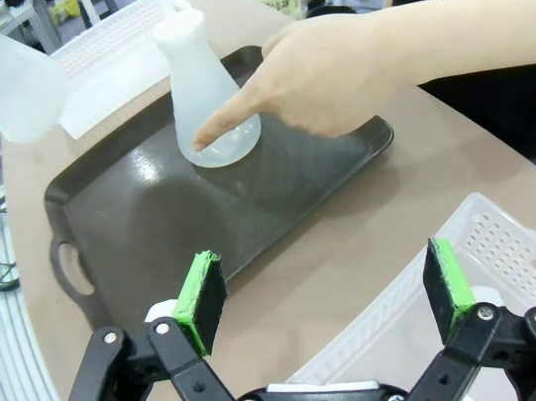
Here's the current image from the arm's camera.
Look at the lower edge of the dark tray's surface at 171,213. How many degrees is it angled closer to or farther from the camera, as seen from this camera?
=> Closer by 32°.
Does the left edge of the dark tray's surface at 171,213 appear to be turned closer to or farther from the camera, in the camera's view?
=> Farther.
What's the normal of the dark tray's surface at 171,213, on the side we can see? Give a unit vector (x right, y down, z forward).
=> (-0.18, -0.51, -0.84)
